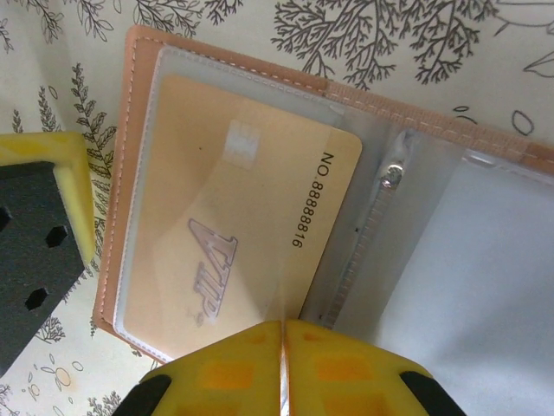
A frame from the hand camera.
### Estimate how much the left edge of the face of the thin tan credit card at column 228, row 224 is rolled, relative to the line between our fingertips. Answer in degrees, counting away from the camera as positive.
20

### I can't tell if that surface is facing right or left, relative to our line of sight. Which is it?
Left.

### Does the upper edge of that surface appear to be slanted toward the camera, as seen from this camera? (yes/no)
Yes.

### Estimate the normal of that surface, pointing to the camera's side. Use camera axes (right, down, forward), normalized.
x=-0.35, y=0.21, z=-0.91

